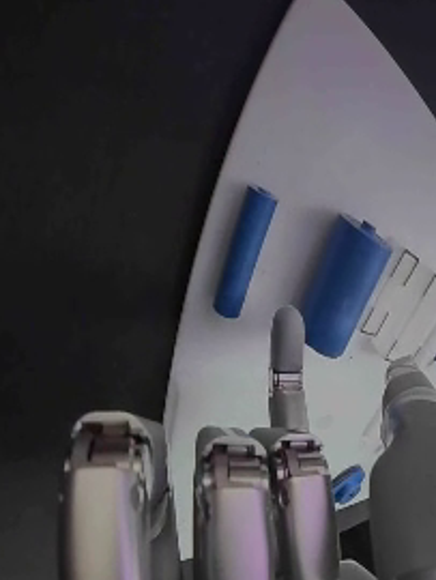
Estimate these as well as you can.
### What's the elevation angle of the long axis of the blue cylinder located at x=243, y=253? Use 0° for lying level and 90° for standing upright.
2 degrees.

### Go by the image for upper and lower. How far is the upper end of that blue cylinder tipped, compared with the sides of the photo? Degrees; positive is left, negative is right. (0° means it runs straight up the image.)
-17

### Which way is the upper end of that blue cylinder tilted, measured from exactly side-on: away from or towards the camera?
Towards.

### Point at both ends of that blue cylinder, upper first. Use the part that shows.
x=264, y=189 and x=224, y=316

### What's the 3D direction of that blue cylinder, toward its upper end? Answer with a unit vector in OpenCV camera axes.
(0.28, -0.88, -0.39)

